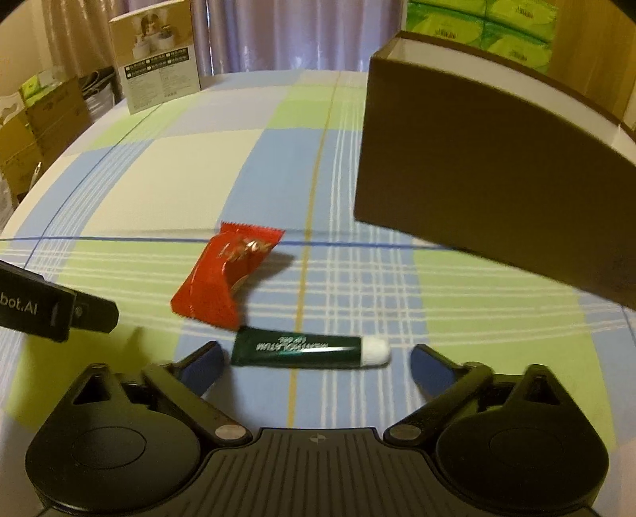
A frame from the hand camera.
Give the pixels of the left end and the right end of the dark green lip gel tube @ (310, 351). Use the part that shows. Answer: (231, 344) and (389, 354)
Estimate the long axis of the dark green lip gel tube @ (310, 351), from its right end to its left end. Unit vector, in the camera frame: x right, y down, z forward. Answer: [-0.99, -0.01, 0.14]
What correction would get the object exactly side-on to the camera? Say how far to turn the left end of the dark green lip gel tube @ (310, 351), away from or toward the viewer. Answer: turn it toward the viewer by 10°
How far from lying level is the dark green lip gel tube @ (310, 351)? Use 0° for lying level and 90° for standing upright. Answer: 7°
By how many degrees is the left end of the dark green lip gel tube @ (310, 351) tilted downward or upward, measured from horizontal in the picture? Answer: upward by 3°
